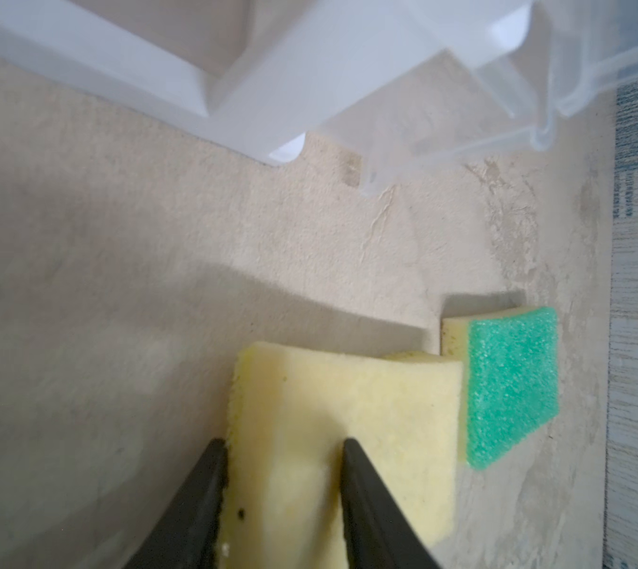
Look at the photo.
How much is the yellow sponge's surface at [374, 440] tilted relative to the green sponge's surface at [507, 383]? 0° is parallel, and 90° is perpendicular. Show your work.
Normal (right, down, forward): x=0.68, y=0.00, z=-0.73
Other normal: x=0.64, y=0.00, z=-0.77
Result: 3 degrees
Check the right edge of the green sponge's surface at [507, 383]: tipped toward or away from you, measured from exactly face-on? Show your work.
Normal (right, down, forward): x=0.64, y=0.00, z=-0.77
Result: away from me
